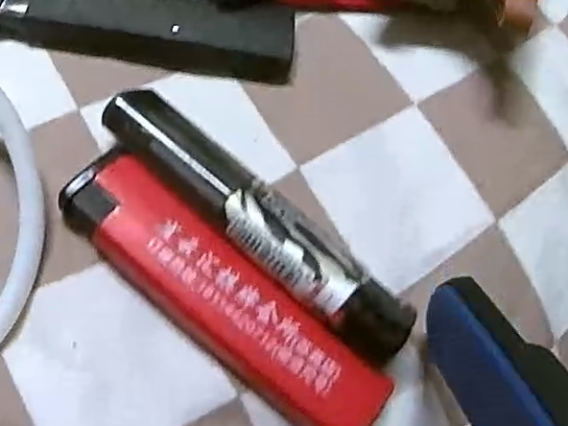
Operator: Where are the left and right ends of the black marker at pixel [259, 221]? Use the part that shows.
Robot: [117, 94] and [402, 346]
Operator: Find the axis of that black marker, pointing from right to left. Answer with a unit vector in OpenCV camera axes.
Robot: x=-0.75, y=-0.65, z=0.09
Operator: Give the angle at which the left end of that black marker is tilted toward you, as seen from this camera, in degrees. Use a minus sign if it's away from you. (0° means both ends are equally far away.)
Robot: -7
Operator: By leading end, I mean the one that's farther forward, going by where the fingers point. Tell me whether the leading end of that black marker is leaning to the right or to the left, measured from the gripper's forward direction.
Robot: Left
